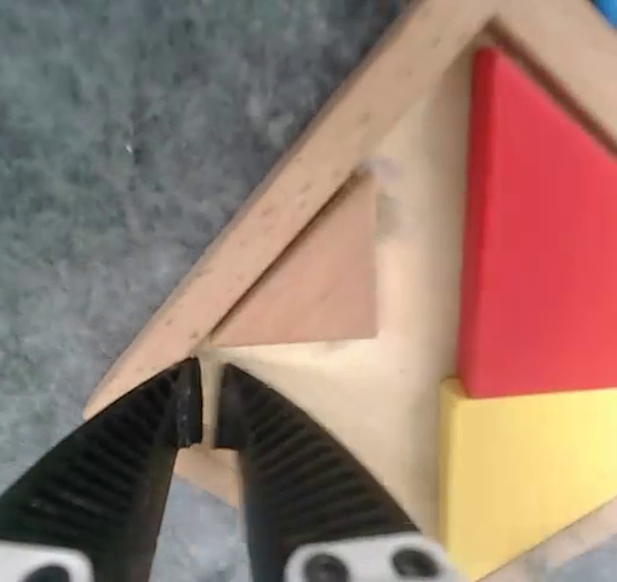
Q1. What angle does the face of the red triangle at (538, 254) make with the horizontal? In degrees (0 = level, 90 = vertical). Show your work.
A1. Normal (right, down, forward): x=0.05, y=0.48, z=-0.88
Up: x=0.05, y=0.48, z=-0.88
Result: 0°

